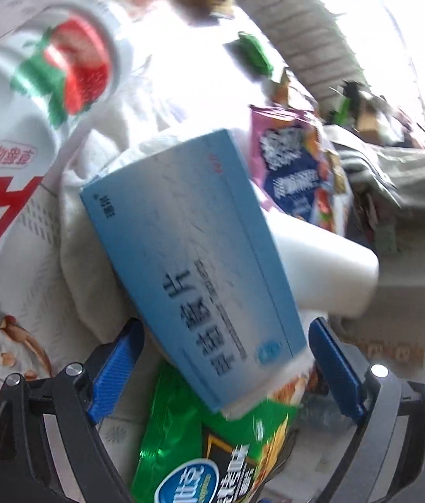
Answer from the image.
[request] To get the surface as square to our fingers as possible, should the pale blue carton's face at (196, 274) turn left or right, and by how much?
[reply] turn it 22 deg left
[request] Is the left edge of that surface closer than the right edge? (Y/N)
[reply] Y
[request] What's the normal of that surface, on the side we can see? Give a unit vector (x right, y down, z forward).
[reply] x=0.33, y=0.06, z=-0.94
